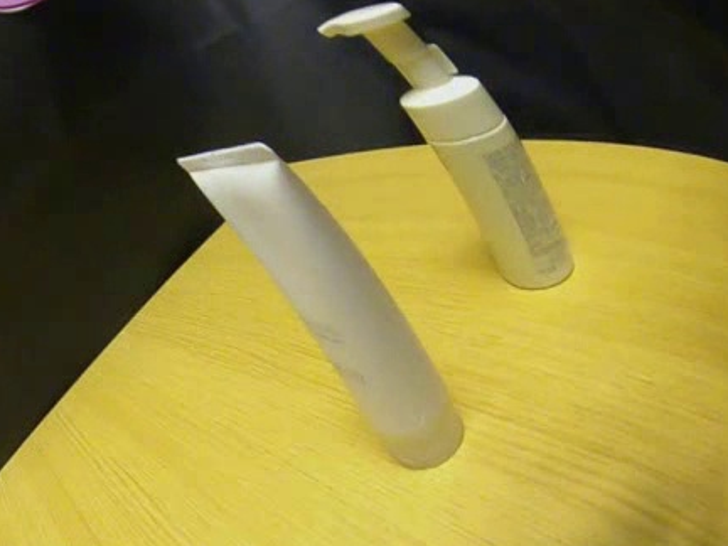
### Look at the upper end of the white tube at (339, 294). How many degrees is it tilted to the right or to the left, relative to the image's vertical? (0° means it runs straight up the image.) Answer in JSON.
{"direction": "left", "degrees": 35}

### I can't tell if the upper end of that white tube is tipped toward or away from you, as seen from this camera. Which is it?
toward

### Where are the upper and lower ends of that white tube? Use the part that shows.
(213, 139) and (439, 463)

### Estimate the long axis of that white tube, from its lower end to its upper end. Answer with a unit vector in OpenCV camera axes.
[-0.42, -0.77, -0.47]

